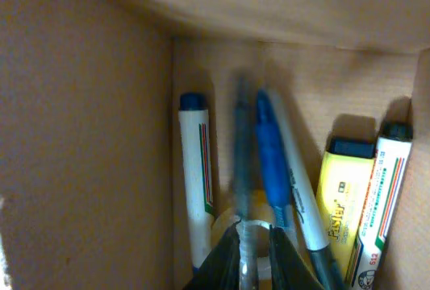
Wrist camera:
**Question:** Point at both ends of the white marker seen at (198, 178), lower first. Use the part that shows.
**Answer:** (203, 270) and (193, 92)

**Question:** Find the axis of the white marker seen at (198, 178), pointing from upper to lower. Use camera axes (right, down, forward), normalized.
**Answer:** [0.04, 0.98, 0.18]

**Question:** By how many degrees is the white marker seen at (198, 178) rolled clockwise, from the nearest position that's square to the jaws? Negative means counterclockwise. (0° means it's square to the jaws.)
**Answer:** -1

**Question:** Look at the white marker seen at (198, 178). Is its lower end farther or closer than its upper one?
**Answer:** Farther

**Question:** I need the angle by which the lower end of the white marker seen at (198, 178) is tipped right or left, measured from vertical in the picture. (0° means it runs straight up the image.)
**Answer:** Right by 3 degrees

